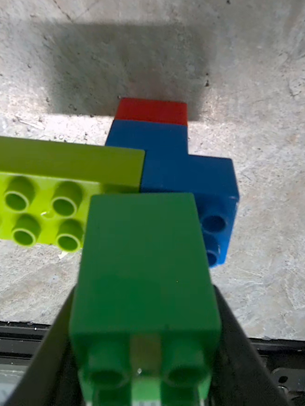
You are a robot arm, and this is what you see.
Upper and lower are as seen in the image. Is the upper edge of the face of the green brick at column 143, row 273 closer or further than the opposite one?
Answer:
further
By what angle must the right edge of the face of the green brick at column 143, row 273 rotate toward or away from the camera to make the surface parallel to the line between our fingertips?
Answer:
turn it toward the camera by 1°
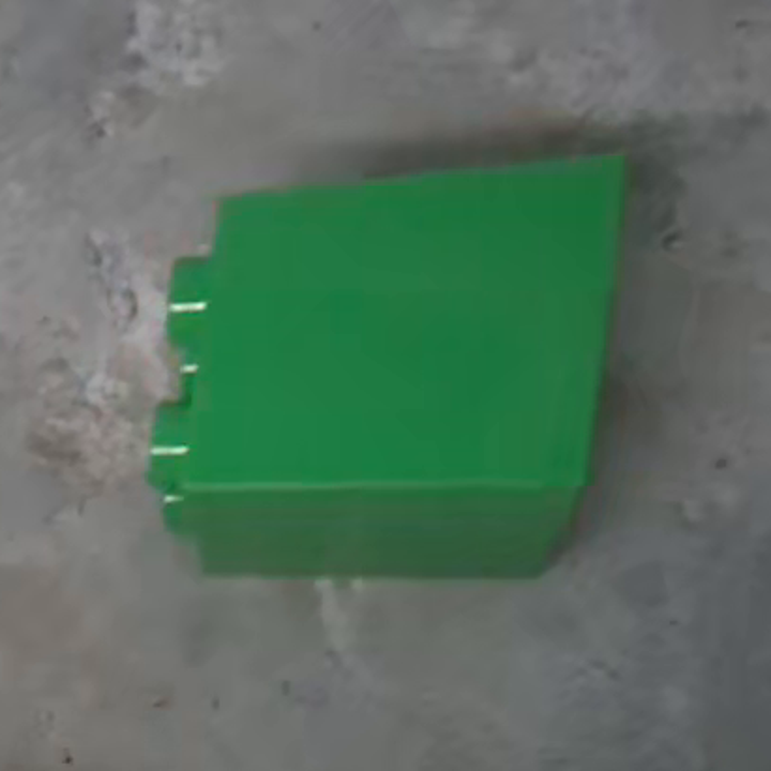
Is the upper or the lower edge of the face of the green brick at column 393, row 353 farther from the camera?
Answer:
upper
